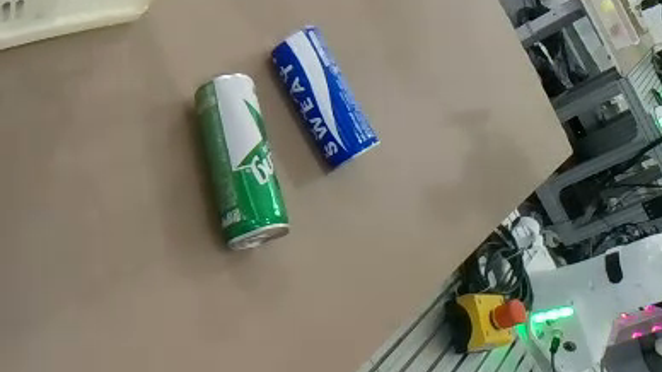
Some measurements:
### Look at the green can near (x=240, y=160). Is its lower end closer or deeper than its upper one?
Closer

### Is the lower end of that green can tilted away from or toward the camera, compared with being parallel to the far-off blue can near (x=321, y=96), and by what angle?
Toward by 12°

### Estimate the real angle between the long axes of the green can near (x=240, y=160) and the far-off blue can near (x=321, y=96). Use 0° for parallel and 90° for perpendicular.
19°

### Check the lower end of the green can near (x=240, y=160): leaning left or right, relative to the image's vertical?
Right

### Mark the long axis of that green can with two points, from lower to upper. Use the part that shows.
(x=261, y=244) and (x=222, y=75)

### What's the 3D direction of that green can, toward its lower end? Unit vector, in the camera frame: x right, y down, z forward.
x=0.28, y=0.93, z=-0.22

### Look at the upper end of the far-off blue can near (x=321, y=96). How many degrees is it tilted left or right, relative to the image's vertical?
Left by 28°

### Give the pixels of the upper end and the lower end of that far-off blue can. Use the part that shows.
(x=289, y=35) and (x=354, y=157)

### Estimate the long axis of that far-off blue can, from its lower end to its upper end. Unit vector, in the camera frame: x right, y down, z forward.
x=-0.50, y=-0.87, z=-0.01

